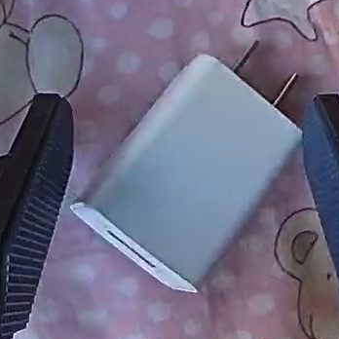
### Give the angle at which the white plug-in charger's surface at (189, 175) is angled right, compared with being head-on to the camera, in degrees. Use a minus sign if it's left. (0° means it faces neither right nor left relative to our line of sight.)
11

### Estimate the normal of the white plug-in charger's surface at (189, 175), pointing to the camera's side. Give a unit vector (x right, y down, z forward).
(0.16, -0.05, -0.99)

